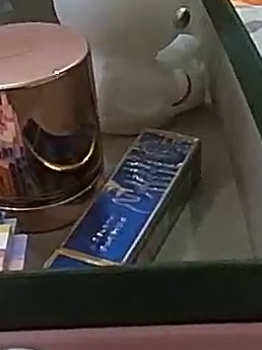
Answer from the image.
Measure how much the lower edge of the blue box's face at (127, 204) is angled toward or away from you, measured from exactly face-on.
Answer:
49° toward.
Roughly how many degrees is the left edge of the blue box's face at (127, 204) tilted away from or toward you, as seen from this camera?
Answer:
1° toward.
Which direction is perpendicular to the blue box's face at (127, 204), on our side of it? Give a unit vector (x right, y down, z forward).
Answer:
(0.01, -0.79, -0.62)
